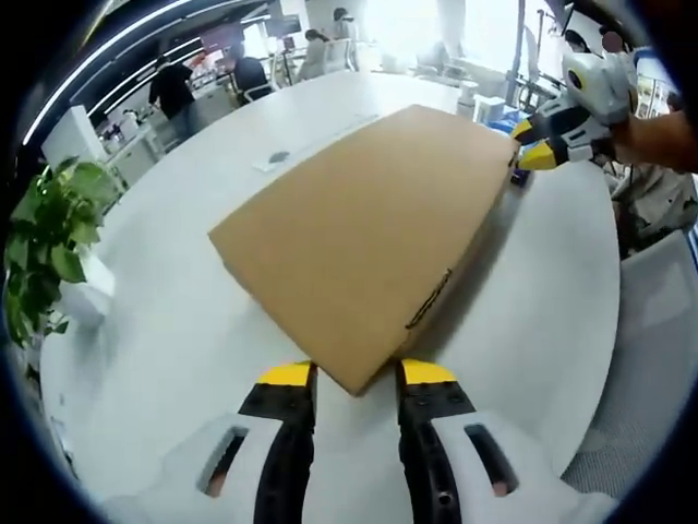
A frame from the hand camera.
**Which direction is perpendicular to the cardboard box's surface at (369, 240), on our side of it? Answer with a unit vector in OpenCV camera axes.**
x=-0.10, y=-0.53, z=-0.84

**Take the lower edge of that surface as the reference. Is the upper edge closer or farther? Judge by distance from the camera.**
Farther.

